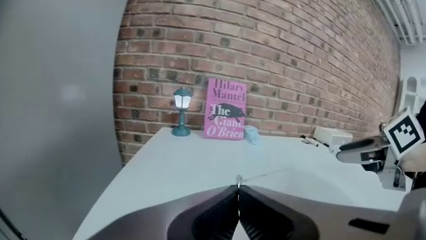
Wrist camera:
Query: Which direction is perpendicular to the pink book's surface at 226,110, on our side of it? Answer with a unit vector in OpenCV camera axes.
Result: x=0.10, y=-0.06, z=-0.99
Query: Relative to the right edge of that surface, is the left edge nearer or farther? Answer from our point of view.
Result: Nearer.
